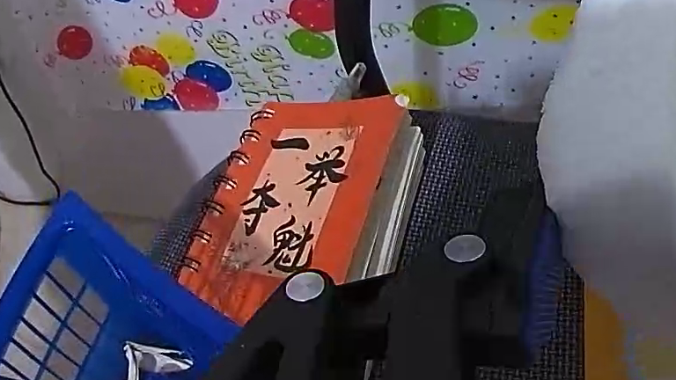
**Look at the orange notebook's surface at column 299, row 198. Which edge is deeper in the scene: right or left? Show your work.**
Normal (right, down, forward): [-0.47, -0.60, -0.65]
Result: left

